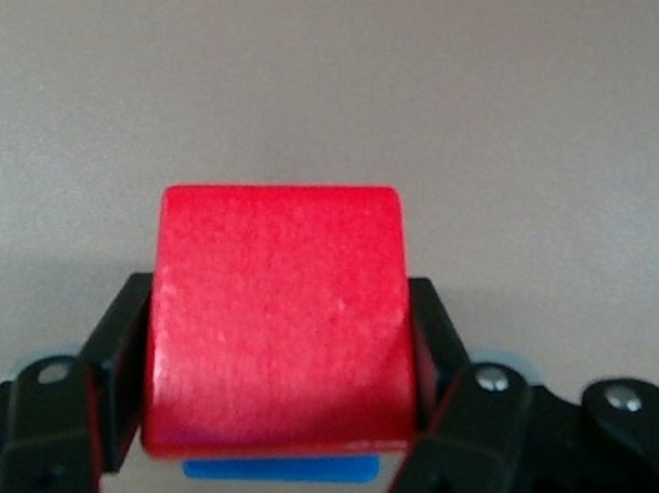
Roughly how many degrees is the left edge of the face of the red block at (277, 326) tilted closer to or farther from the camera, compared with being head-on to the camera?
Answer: 1 deg closer
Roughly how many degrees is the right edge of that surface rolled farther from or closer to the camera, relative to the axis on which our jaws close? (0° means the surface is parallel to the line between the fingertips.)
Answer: 5 deg farther
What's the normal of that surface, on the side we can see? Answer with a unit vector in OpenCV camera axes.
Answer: (0.08, -0.22, -0.97)
